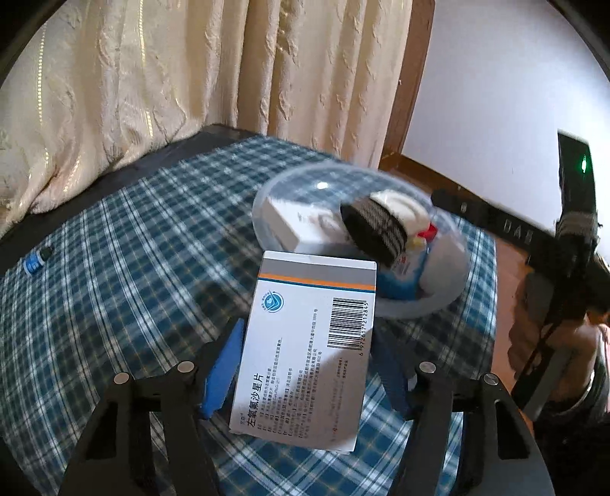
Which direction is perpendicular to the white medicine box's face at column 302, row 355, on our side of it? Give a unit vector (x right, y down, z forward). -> [-0.08, -0.49, -0.87]
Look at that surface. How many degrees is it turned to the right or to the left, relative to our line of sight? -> To the left by 5 deg.
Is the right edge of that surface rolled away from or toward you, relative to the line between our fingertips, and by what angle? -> Toward me by 5 deg.
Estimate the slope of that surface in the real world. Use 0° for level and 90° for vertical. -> 19 deg.
